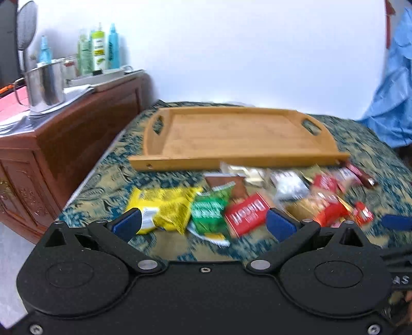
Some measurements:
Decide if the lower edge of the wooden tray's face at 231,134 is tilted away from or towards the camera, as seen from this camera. towards the camera
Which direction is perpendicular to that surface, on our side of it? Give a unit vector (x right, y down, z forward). [0.00, -0.83, -0.56]
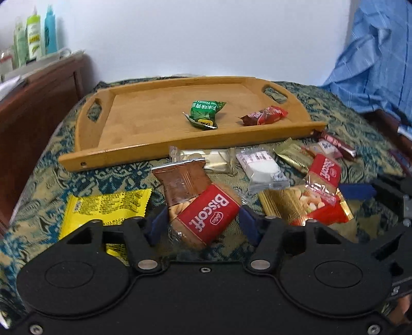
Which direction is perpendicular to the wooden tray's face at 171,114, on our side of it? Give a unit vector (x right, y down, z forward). [0.02, -0.76, -0.65]
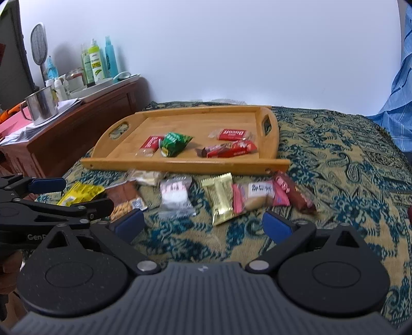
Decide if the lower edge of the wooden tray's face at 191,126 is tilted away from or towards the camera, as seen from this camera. towards the camera
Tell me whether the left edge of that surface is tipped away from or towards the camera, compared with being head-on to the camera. away from the camera
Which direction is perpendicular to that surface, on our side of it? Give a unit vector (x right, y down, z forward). [-0.10, -0.85, -0.52]
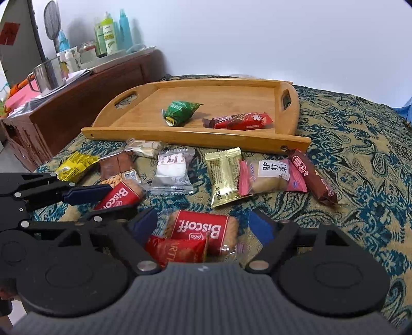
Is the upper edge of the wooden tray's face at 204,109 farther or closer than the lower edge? farther
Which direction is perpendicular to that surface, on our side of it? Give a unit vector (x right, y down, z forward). [-0.12, -0.77, -0.63]
